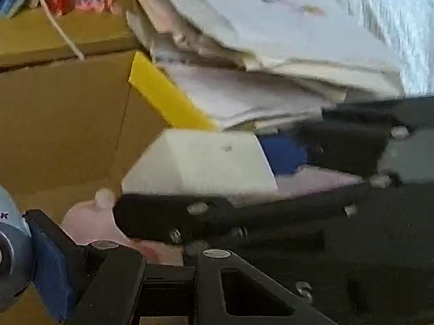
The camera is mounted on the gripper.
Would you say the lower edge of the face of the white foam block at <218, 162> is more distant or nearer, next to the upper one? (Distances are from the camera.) nearer
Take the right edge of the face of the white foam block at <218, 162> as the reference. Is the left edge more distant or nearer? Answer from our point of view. nearer
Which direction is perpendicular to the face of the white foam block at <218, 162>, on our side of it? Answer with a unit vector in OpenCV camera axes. (0.51, -0.53, -0.68)
